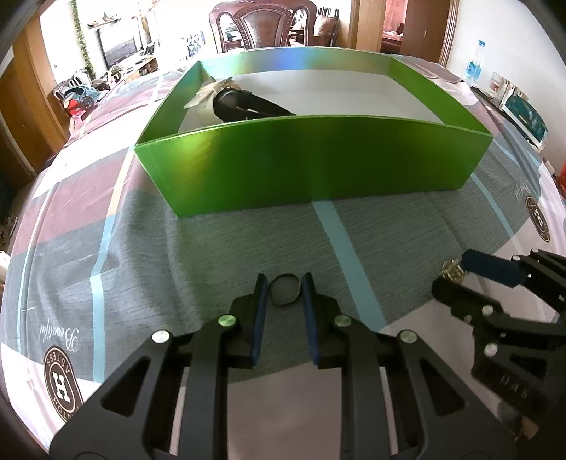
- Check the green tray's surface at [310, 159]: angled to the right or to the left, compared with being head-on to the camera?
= to the right
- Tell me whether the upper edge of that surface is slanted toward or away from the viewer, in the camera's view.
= toward the viewer
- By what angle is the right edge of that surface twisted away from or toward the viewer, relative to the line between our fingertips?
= away from the viewer by 7°
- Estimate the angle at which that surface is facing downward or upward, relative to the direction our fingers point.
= downward by 42°
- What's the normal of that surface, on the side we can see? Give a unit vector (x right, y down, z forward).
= (0.12, 0.85, -0.51)
